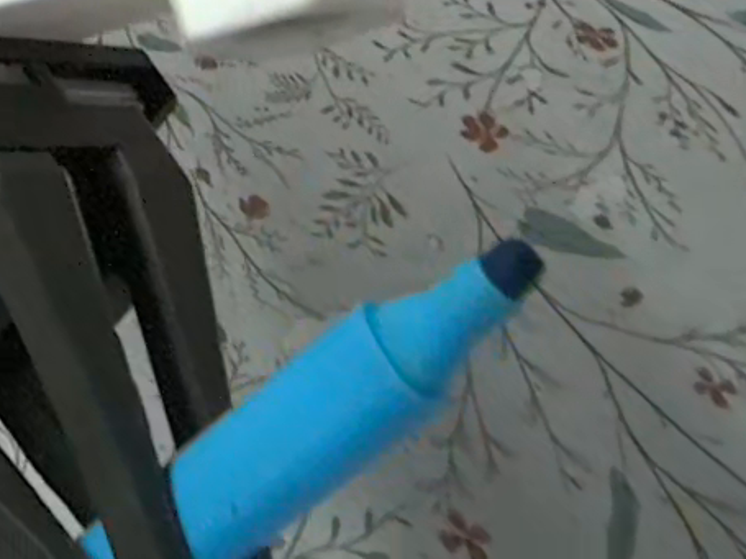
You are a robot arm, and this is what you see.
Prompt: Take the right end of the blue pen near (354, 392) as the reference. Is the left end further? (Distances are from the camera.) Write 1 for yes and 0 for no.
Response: 1

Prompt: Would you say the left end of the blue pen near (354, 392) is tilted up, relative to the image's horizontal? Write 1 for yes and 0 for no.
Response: 0

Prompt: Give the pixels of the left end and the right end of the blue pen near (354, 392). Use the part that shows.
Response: (174, 526) and (539, 255)

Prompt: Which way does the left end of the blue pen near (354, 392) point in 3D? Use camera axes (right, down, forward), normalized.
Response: x=-0.70, y=0.57, z=0.43

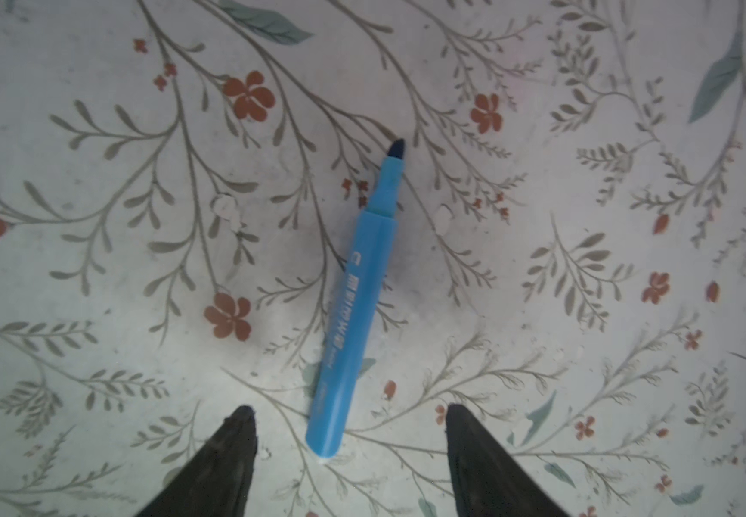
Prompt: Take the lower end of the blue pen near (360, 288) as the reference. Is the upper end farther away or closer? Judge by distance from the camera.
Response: closer

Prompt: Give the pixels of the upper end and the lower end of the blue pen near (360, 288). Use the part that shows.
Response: (398, 138) and (317, 456)

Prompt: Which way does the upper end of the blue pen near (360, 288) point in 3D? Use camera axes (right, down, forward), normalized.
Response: x=0.26, y=-0.96, z=-0.13

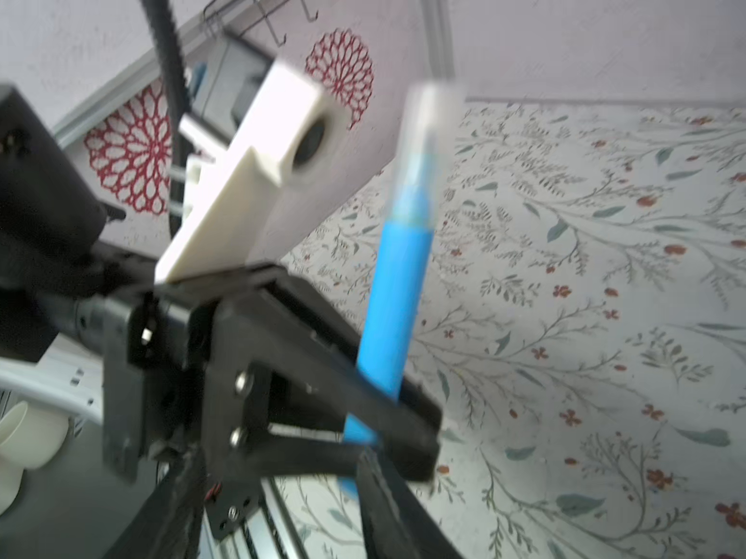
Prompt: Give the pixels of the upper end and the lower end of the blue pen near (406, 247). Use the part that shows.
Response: (439, 81) and (376, 393)

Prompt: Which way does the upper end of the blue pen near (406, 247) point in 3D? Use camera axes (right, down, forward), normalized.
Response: x=0.18, y=-0.96, z=-0.19

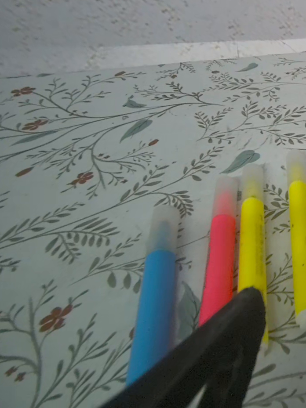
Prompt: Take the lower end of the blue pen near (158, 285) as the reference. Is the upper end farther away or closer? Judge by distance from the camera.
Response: farther away

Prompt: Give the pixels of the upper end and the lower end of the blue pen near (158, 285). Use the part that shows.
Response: (166, 205) and (148, 379)

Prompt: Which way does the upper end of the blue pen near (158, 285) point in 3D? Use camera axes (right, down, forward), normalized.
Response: x=0.05, y=-0.70, z=0.72

